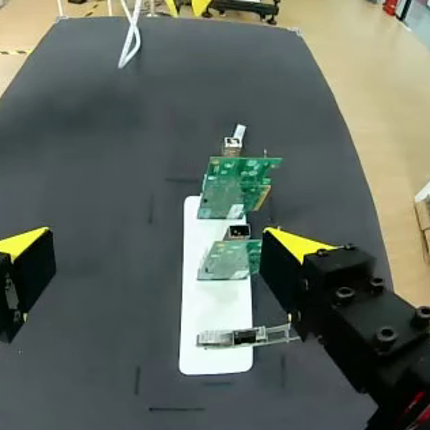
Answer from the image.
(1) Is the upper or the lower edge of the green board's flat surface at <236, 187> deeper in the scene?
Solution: Lower
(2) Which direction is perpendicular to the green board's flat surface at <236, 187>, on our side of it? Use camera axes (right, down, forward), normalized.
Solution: x=0.05, y=0.89, z=-0.44
